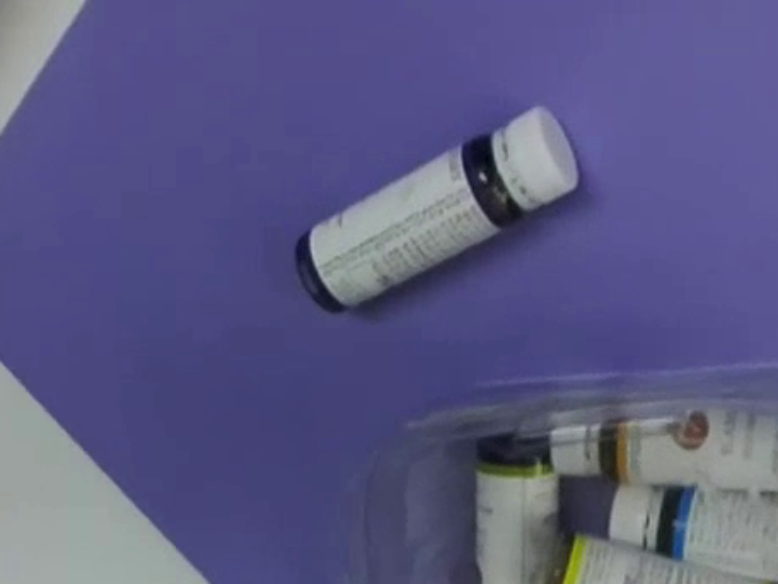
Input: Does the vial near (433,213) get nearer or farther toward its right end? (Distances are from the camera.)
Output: nearer
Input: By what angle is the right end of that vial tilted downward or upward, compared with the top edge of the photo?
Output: 28° up
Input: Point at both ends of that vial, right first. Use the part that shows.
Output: (568,142) and (302,282)
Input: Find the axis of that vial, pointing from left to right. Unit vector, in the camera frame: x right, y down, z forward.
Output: [0.83, -0.40, -0.39]
